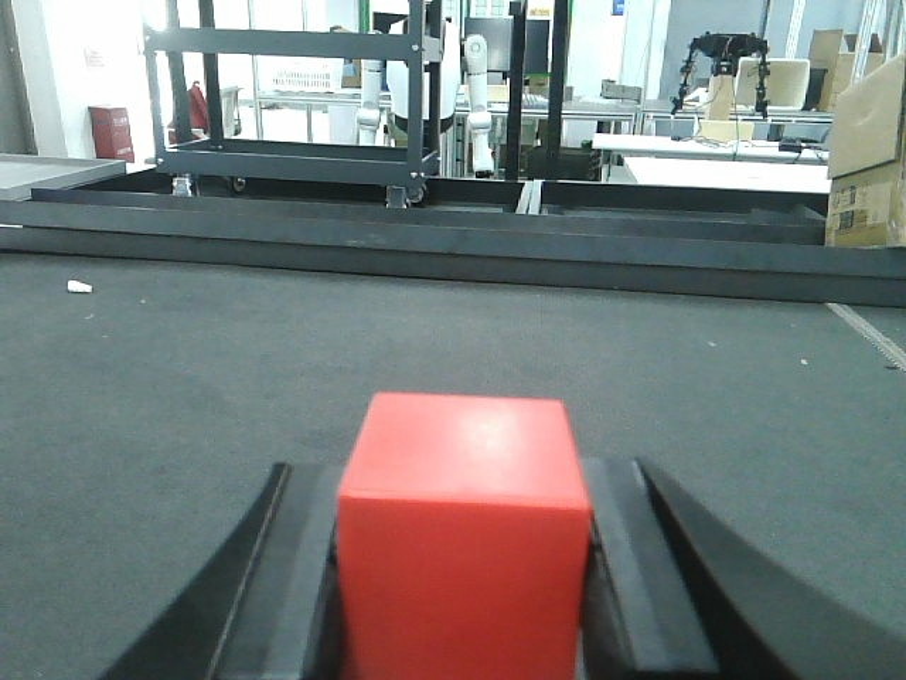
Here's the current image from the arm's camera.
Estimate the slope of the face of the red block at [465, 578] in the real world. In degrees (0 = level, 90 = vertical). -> 88°
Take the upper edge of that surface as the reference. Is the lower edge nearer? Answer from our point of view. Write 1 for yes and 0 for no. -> 0
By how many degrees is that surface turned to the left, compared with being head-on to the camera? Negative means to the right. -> -1
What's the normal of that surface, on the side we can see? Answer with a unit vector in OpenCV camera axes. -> (-0.01, 0.35, -0.93)
